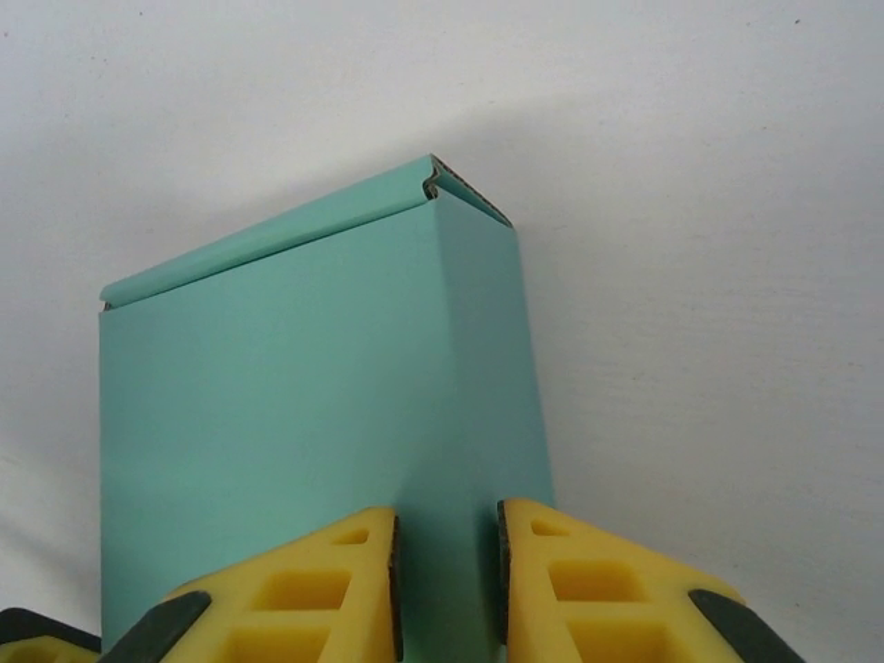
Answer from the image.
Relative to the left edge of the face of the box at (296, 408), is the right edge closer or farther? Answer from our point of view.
Closer
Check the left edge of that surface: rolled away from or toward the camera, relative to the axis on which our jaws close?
Away from the camera
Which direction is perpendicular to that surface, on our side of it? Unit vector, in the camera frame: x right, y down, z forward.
x=-0.54, y=-0.06, z=-0.84
